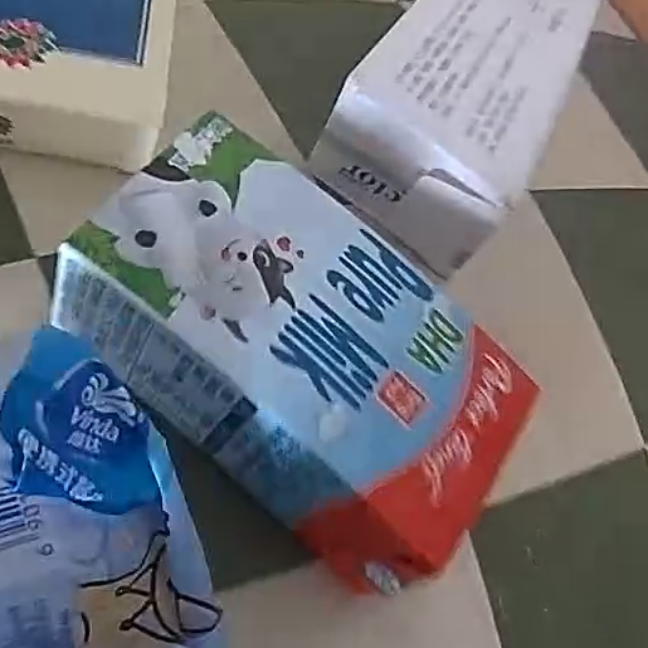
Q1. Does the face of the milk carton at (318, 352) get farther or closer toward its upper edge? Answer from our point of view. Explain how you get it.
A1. Normal (right, down, forward): x=0.37, y=-0.43, z=-0.83
Result: farther

